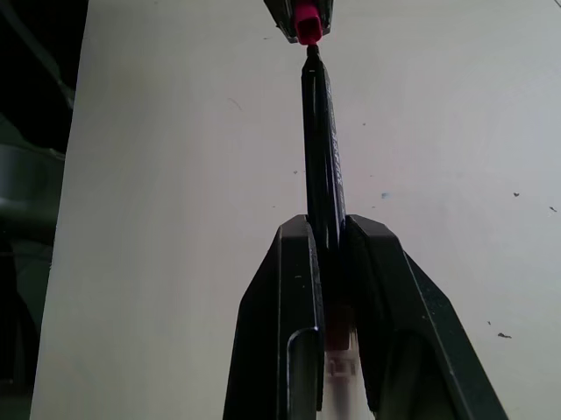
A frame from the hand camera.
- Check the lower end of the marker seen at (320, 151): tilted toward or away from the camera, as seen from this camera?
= toward
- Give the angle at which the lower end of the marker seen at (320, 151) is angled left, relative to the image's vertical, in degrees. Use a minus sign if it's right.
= -5
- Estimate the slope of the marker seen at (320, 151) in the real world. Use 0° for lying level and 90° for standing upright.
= 7°
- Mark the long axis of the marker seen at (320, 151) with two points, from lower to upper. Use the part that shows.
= (329, 250) and (311, 44)
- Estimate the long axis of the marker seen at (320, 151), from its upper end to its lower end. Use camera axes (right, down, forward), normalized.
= (0.03, 0.94, -0.35)
